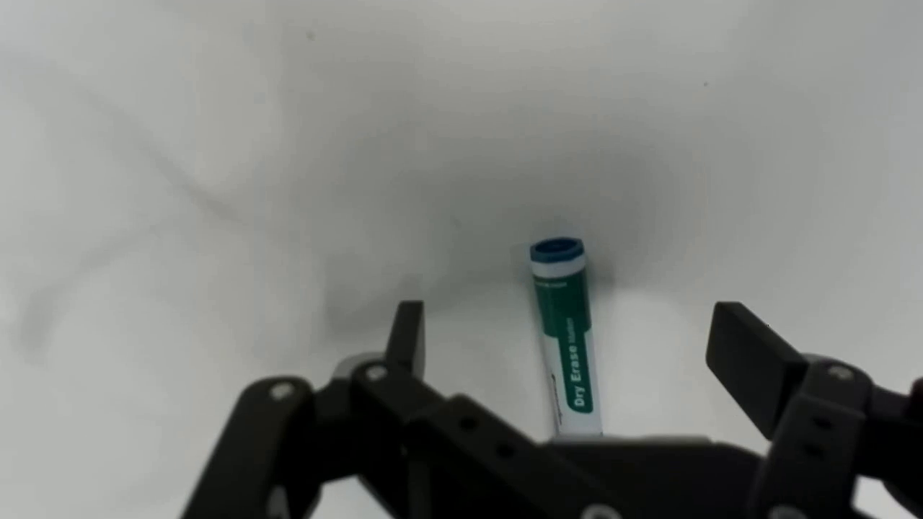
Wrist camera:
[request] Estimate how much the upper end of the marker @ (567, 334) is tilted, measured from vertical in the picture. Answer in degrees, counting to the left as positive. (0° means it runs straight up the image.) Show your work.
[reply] Ends: upper (555, 238); lower (580, 436)
Result: 7
